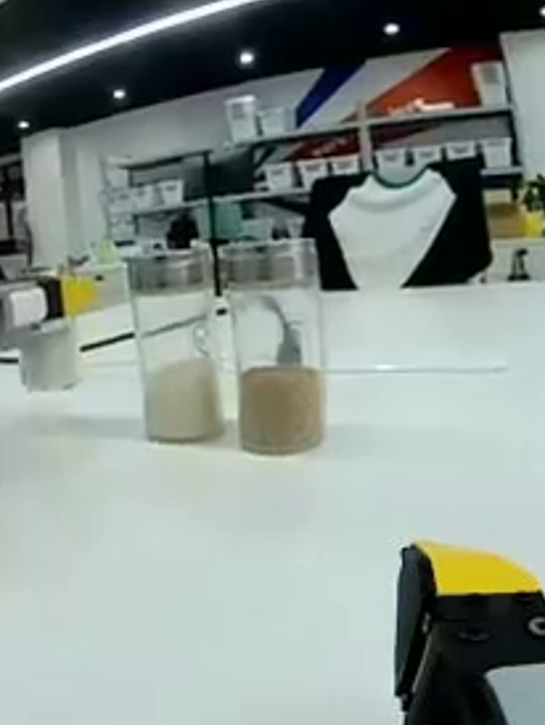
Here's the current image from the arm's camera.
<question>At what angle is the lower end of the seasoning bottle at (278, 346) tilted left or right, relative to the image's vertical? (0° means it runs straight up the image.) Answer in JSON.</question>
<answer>{"direction": "right", "degrees": 5}</answer>
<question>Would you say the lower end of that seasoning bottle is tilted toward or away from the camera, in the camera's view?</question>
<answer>away</answer>
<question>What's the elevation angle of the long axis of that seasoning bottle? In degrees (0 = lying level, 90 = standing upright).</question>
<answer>88 deg</answer>
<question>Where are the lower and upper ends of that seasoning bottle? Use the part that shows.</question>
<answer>(285, 452) and (266, 241)</answer>
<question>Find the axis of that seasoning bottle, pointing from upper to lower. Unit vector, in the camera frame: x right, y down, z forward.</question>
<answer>(0.10, 0.97, 0.21)</answer>
